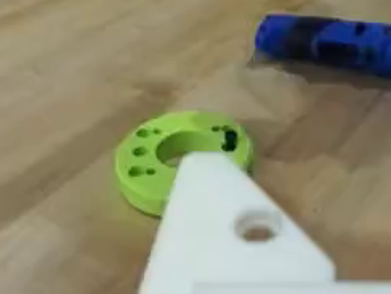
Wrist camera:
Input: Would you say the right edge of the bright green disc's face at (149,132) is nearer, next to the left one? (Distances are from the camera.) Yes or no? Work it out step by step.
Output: Normal (right, down, forward): [-0.07, -0.75, -0.66]
Result: yes
